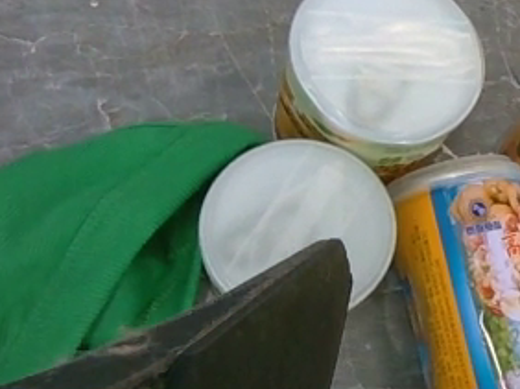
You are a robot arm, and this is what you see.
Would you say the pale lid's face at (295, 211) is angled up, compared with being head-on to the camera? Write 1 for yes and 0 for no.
1
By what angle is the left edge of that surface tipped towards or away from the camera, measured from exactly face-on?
5 deg towards
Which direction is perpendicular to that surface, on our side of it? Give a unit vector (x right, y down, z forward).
x=0.04, y=-0.25, z=-0.97
